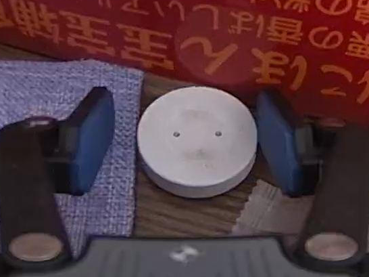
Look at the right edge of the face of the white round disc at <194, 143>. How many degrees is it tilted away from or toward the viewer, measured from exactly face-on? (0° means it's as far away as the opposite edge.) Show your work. Normal (right, down, forward): (-0.02, -0.49, -0.87)
Result: toward by 1°
